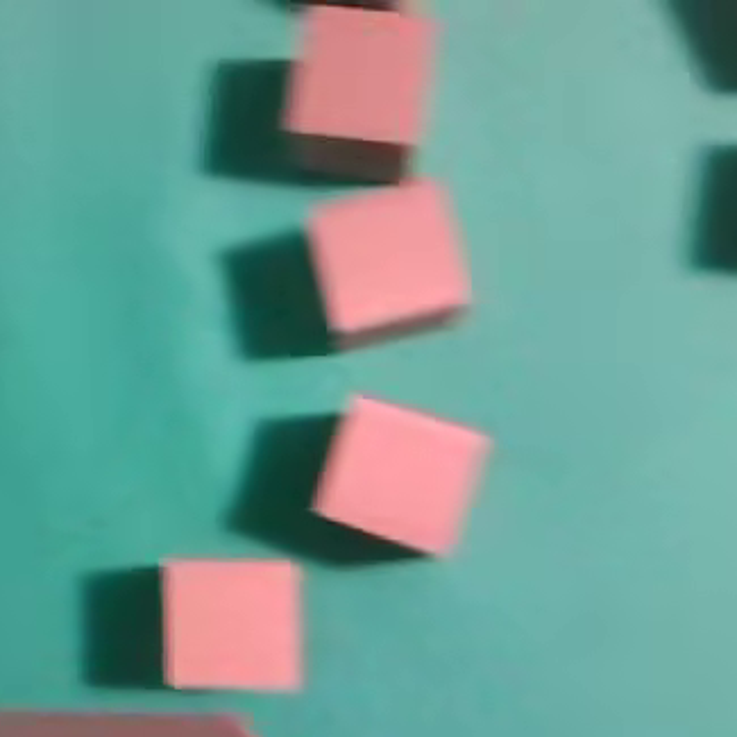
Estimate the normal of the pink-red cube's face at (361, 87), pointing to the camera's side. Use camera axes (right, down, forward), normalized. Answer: (0.01, -0.18, -0.98)
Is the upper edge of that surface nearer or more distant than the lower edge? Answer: More distant.
